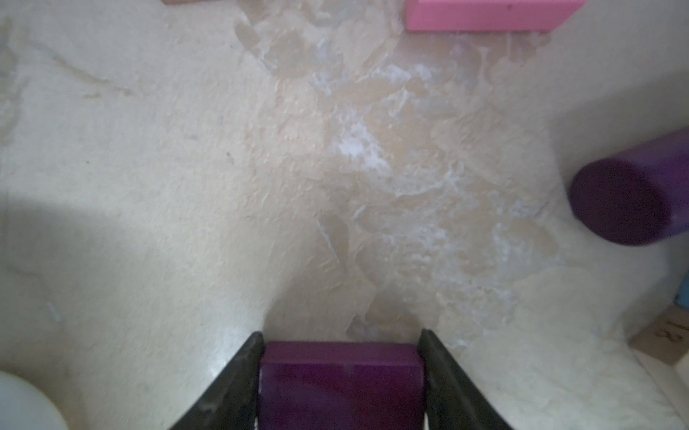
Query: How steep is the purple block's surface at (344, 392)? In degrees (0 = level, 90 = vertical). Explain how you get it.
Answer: Normal (right, down, forward): [0.03, 0.01, -1.00]
Up: [0.02, 0.01, -1.00]
Result: 1 degree
